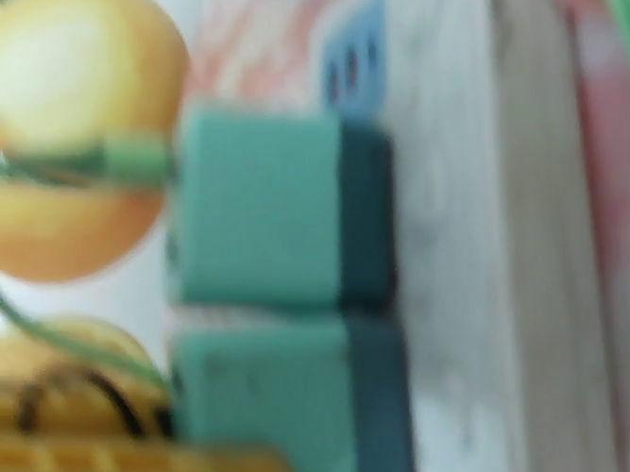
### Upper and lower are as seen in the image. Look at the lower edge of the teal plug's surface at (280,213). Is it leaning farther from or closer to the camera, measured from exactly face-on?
closer

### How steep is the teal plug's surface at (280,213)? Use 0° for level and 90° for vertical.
75°

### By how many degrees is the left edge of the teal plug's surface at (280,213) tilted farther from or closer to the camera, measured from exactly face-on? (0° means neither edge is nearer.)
7° closer

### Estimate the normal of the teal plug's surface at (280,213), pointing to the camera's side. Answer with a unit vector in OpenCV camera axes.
x=0.17, y=-0.20, z=-0.97

